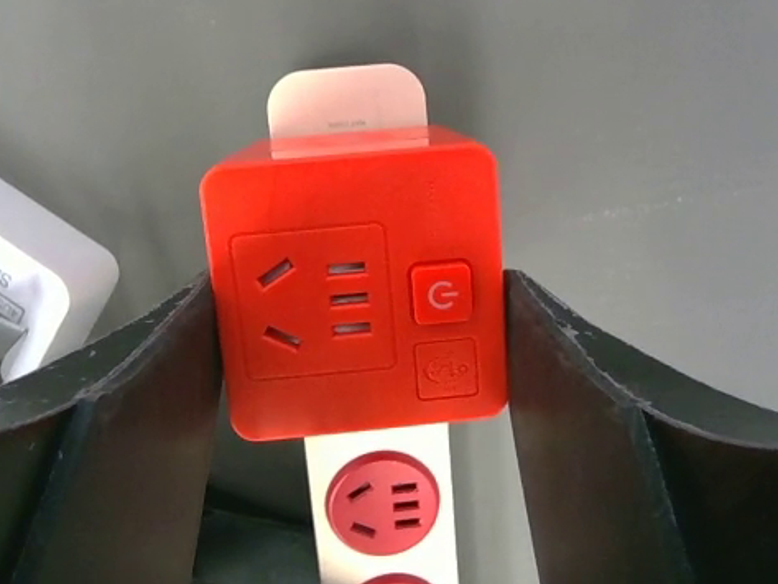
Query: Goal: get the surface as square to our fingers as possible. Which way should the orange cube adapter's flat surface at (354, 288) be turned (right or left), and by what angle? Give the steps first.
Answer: Normal (right, down, forward): (0.03, 0.26, -0.97)
Fingers: (-0.01, -0.85, 0.52)
Result: turn it left by 1°
